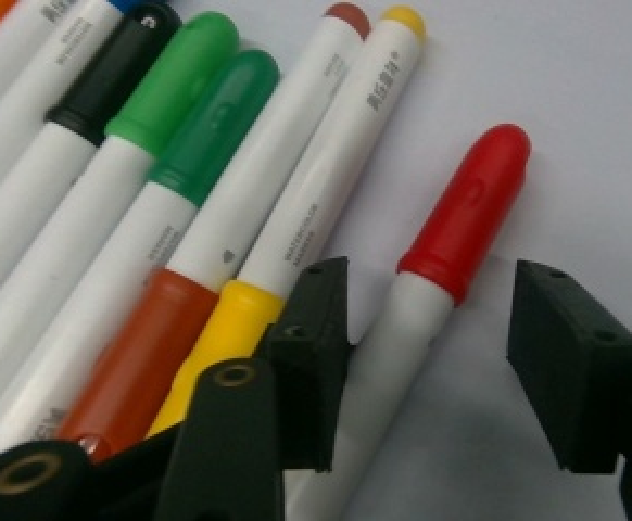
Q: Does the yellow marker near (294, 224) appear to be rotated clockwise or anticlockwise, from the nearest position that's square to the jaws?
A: Clockwise.
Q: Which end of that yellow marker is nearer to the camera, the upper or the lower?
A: Lower.
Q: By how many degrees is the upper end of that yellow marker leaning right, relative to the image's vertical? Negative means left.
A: 31
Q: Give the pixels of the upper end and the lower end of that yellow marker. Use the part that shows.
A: (419, 14) and (165, 440)
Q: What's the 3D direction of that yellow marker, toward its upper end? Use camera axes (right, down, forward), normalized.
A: (0.47, -0.84, 0.27)
